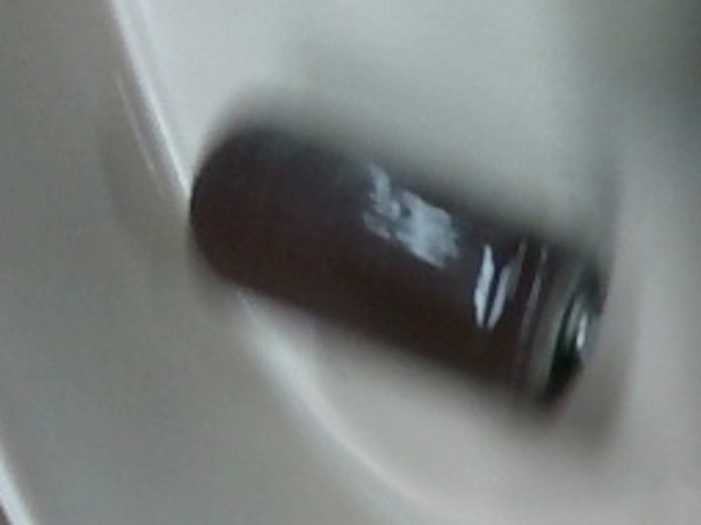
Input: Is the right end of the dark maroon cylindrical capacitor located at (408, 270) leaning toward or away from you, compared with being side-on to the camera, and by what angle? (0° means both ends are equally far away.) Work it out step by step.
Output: Ends: right (589, 347); left (196, 179)
Axis, left to right (right, down, forward): (0.87, 0.33, -0.36)
Result: 19° toward.
